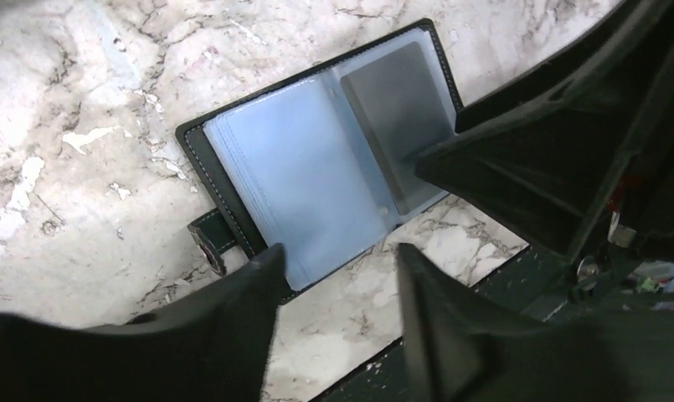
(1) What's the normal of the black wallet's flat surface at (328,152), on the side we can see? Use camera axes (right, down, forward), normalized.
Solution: (0.38, 0.08, -0.92)
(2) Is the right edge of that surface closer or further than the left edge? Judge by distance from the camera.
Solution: Further.
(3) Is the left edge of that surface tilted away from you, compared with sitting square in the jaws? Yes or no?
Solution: No.
